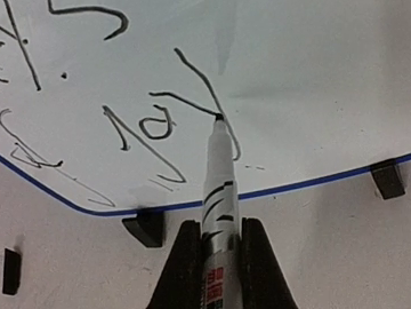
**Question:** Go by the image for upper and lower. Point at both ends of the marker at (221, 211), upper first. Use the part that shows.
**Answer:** (220, 115) and (221, 308)

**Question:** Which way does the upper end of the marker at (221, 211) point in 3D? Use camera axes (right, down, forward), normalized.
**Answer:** (0.04, -0.54, 0.84)

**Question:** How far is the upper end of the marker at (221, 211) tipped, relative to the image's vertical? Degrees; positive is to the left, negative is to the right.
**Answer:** 0

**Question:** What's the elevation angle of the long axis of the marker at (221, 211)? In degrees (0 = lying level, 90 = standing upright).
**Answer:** 34 degrees

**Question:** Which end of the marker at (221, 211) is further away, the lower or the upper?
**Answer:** Upper

